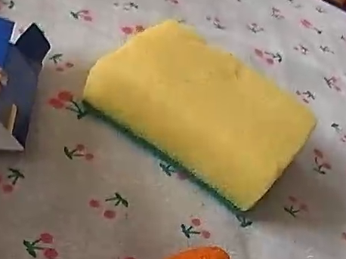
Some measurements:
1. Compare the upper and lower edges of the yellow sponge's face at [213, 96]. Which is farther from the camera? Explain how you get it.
Normal (right, down, forward): (0.32, -0.65, -0.69)
Result: upper
